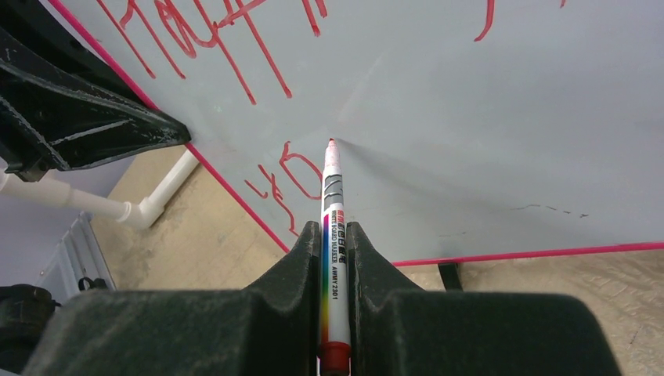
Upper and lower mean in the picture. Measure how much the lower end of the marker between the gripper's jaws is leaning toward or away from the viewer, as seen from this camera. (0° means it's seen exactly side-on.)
Toward the viewer by 56 degrees
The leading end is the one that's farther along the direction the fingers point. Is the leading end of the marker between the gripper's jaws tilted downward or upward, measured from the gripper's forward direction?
Downward
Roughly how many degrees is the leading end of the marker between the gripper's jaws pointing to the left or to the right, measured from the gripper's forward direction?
To the left by 1 degree
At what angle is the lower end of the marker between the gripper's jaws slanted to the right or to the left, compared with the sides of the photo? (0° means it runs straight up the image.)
To the right by 1 degree
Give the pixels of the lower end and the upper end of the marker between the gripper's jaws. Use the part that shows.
(335, 375) and (331, 139)
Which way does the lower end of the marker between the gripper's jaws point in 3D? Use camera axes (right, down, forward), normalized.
[0.01, 0.52, -0.86]
